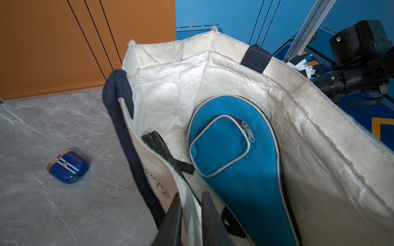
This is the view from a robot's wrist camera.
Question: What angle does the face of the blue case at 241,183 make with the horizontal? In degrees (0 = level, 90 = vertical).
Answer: 63°

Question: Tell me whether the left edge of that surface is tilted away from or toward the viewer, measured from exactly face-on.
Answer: away

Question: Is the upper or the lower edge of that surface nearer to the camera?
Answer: upper

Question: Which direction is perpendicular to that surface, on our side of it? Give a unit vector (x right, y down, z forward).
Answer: (-0.63, 0.16, -0.76)

